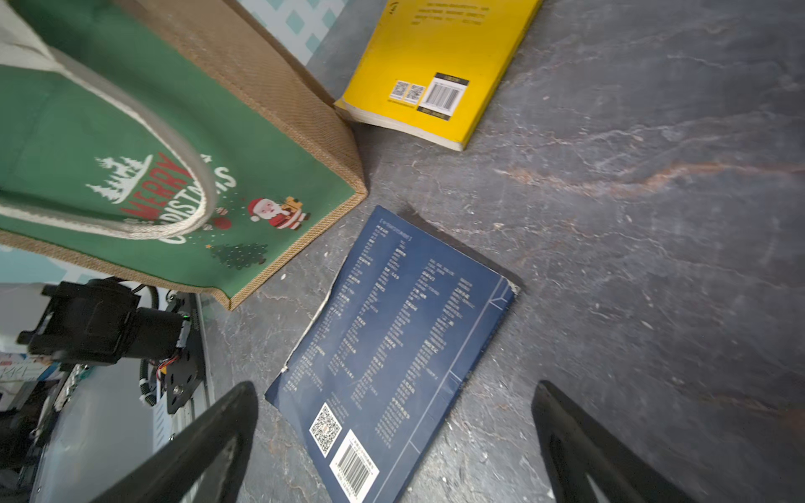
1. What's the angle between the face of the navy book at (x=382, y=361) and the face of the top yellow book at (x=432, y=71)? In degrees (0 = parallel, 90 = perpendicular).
11 degrees
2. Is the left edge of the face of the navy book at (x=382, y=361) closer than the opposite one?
nope
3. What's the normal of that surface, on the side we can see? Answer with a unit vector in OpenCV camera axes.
[-0.49, -0.30, -0.82]
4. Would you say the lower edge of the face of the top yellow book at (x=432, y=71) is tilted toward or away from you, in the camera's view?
toward me
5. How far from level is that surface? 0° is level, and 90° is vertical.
16 degrees
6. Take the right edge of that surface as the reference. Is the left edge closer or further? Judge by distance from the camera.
further
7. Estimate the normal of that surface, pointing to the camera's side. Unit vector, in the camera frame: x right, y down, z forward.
[-0.34, -0.23, -0.91]
